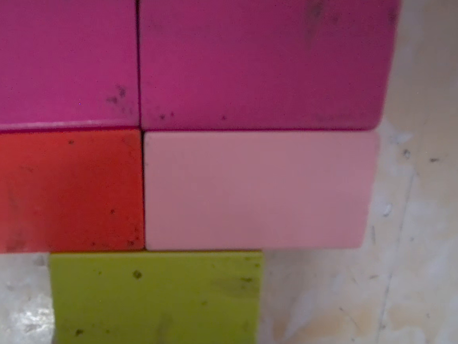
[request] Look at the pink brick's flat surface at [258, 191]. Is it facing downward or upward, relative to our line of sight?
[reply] Down
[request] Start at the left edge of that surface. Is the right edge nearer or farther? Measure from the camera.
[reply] Farther
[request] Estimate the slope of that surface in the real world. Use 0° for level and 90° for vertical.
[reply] 0°
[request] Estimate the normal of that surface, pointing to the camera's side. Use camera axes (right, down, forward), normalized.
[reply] (0.30, 0.09, -0.95)
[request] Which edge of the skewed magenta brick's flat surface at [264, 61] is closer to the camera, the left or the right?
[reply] Left
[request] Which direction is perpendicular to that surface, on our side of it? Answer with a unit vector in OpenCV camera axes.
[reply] (0.30, 0.09, -0.95)
